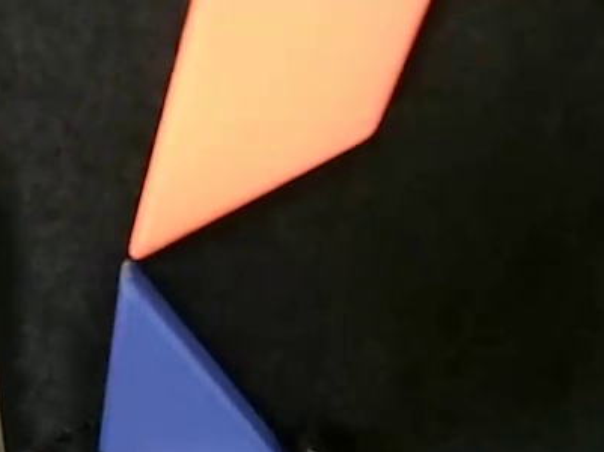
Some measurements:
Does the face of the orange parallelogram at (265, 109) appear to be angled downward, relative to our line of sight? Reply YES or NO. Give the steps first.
Normal (right, down, forward): x=0.17, y=0.37, z=-0.91
Result: YES

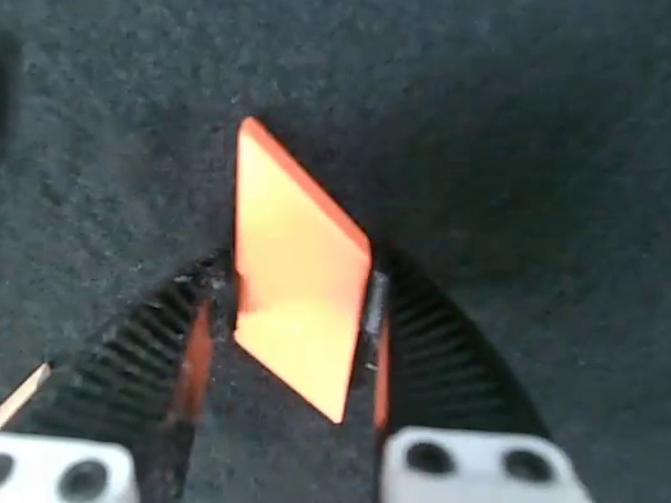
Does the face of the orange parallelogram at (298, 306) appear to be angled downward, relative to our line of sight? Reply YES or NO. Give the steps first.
Normal (right, down, forward): x=-0.07, y=0.63, z=-0.77
Result: YES

